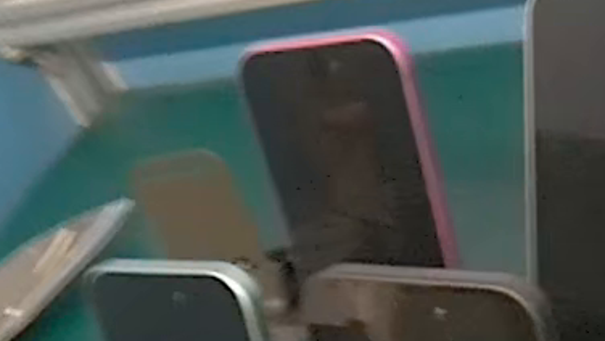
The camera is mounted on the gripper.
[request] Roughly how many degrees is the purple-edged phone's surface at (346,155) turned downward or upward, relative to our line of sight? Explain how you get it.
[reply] Normal (right, down, forward): x=-0.53, y=0.40, z=-0.75
Result: 26 degrees down
